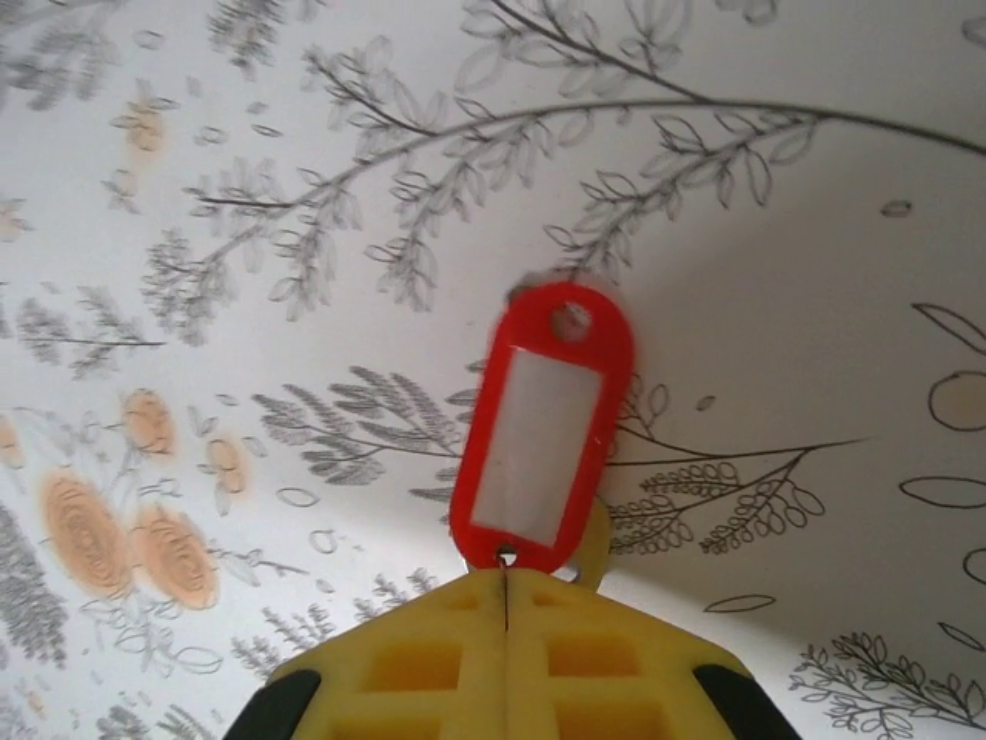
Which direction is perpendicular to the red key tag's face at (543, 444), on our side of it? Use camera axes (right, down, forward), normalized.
(-0.36, 0.15, -0.92)
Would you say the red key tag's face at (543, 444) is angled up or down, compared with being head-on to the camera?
Down.
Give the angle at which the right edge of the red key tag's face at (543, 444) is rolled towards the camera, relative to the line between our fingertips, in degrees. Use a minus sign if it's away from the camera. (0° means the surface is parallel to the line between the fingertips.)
21
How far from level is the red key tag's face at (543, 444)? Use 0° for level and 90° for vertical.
8 degrees.
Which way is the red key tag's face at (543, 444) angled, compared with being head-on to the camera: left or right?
Left.
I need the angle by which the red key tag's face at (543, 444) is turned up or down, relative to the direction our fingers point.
Up by 16 degrees.
